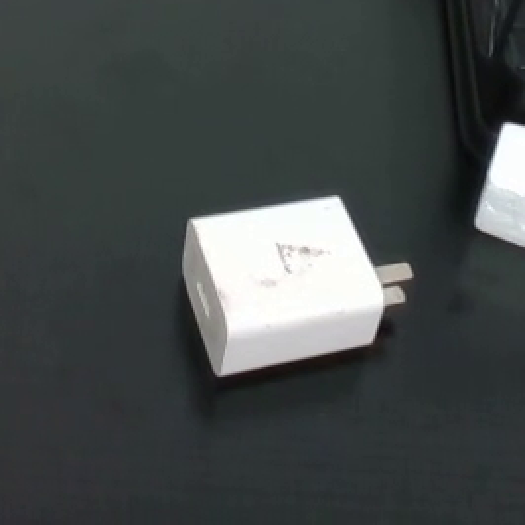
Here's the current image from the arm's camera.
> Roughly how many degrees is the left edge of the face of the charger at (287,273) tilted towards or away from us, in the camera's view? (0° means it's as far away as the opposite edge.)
Towards by 9°
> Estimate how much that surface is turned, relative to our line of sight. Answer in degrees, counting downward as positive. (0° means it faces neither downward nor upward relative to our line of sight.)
-38
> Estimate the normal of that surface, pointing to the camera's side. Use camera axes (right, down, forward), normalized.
(0.11, -0.62, -0.78)
